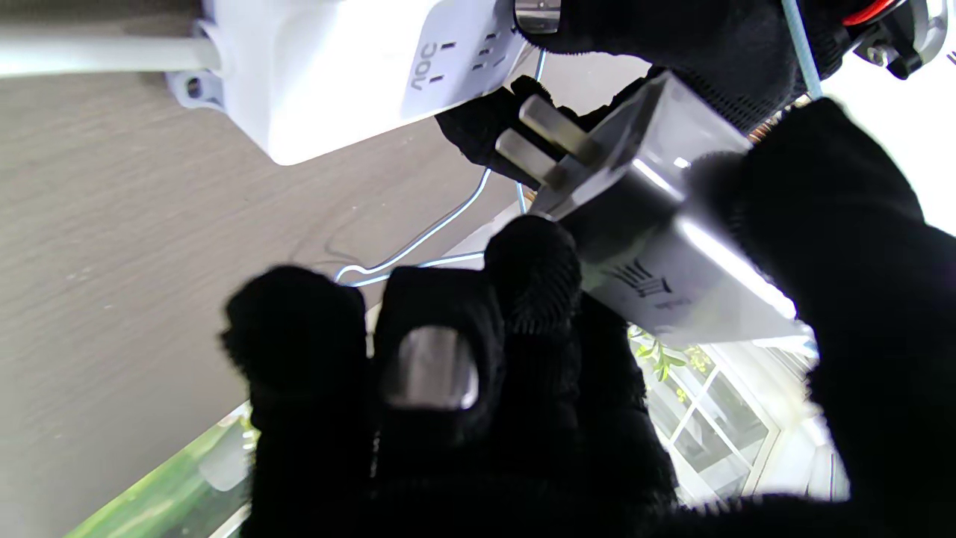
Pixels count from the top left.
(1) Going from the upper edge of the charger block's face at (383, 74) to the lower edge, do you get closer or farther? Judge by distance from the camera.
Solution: farther
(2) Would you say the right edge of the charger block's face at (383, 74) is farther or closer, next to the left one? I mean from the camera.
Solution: farther
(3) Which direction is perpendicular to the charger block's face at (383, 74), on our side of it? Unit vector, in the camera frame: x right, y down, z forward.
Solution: x=0.69, y=0.70, z=-0.15
